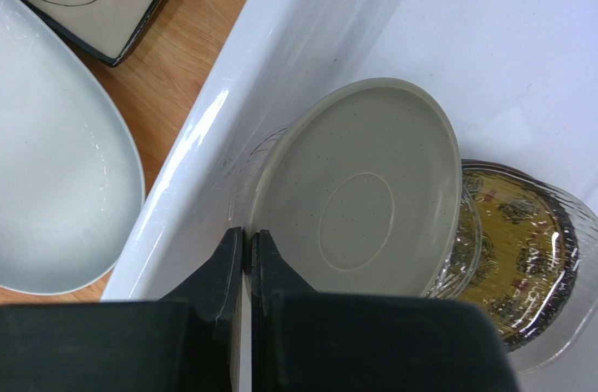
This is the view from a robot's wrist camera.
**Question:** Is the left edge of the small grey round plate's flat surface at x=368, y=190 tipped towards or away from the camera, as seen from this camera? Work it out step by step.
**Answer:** Normal (right, down, forward): x=0.48, y=0.26, z=-0.84
Result: towards the camera

